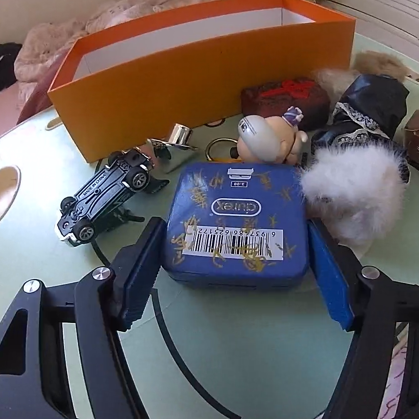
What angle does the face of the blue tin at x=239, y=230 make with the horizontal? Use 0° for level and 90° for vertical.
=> 4 degrees
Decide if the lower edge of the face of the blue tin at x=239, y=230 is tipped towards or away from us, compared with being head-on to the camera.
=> towards
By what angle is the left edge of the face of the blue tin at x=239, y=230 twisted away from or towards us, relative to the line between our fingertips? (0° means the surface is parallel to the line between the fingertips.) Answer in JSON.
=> {"direction": "away", "degrees": 6}
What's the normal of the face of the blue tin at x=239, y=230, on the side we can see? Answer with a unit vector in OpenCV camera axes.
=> x=-0.17, y=-0.47, z=-0.87
